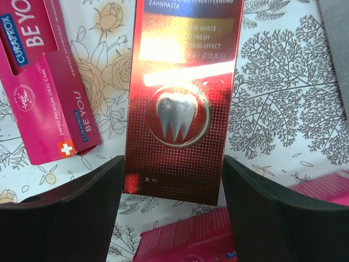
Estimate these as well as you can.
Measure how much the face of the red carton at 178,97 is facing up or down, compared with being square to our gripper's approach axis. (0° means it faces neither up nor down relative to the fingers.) 40 degrees up
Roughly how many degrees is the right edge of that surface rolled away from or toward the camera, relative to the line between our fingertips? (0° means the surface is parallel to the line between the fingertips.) 5 degrees toward
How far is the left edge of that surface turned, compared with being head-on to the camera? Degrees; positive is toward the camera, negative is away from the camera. -4
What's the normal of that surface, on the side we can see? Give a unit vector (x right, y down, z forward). (-0.09, 0.17, -0.98)
